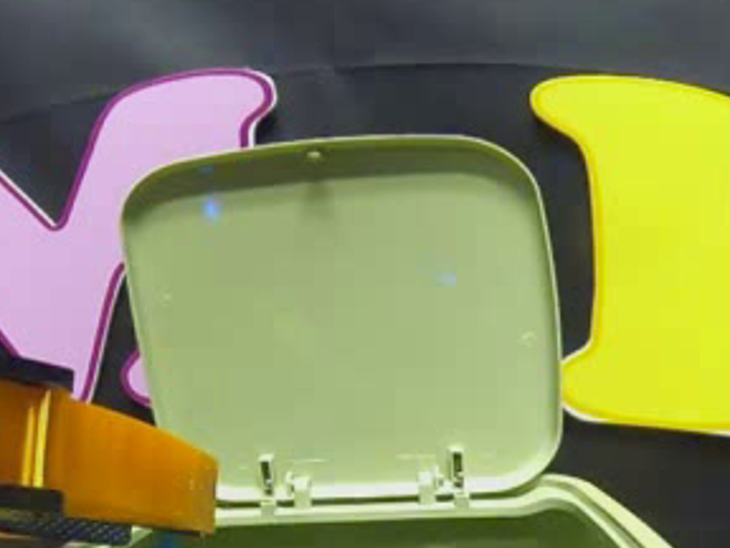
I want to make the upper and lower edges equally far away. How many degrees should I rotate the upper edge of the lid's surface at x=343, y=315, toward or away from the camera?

0 deg

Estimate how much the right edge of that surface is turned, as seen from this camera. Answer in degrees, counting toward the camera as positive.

6

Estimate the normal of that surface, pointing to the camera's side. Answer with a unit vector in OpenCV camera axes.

x=-0.08, y=-0.07, z=-0.99

